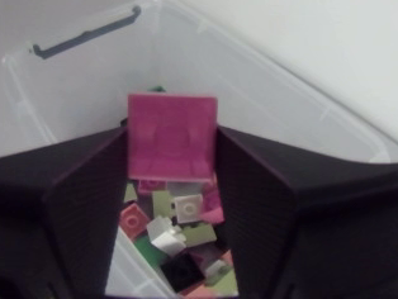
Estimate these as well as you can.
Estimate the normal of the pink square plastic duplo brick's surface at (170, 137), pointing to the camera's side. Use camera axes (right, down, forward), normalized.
(0.02, 0.20, -0.98)
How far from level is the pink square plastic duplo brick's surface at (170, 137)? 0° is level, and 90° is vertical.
44 degrees
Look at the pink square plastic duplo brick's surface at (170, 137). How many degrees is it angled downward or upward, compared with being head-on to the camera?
9 degrees down
